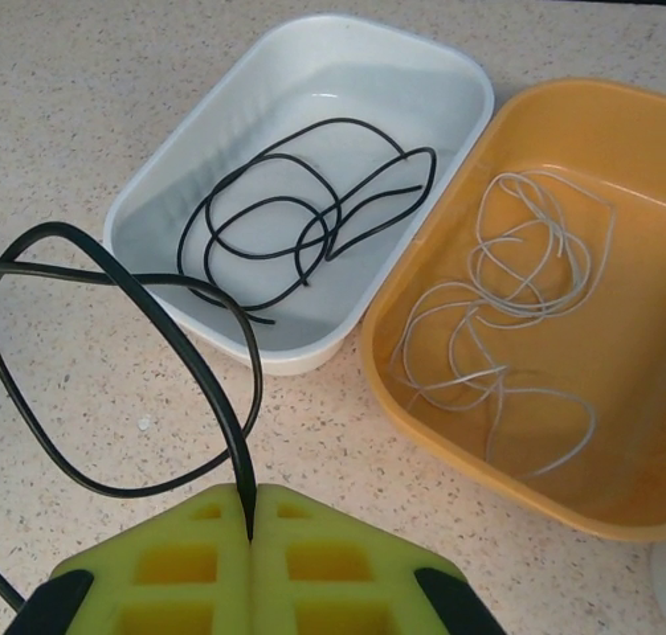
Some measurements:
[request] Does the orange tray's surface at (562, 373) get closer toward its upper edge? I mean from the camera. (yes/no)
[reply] No.
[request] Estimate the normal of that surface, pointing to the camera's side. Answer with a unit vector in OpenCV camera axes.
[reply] (0.02, -0.41, -0.91)
